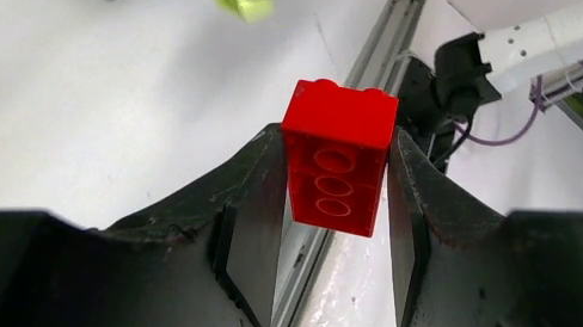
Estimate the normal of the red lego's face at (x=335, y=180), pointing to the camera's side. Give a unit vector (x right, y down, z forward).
x=-0.23, y=0.84, z=-0.50
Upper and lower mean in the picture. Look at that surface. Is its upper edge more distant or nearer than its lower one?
Nearer
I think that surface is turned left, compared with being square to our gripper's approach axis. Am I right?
Yes
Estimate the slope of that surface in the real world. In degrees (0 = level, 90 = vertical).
89 degrees
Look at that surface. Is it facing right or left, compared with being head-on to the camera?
Left
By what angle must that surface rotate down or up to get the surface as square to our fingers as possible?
Turn it 2 degrees down
